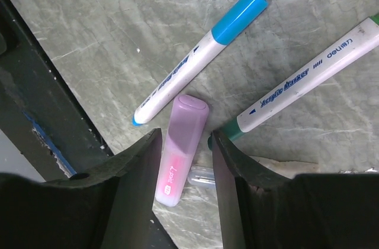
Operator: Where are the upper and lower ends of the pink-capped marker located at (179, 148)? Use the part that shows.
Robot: (193, 96) and (164, 205)
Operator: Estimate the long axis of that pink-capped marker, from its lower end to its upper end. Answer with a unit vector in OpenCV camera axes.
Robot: [0.21, -0.74, -0.64]
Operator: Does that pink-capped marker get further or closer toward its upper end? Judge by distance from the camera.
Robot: closer
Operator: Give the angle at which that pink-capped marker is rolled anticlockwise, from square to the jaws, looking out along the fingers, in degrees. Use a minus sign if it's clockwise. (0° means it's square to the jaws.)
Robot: -13
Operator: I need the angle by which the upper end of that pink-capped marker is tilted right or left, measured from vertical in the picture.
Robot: right by 15°
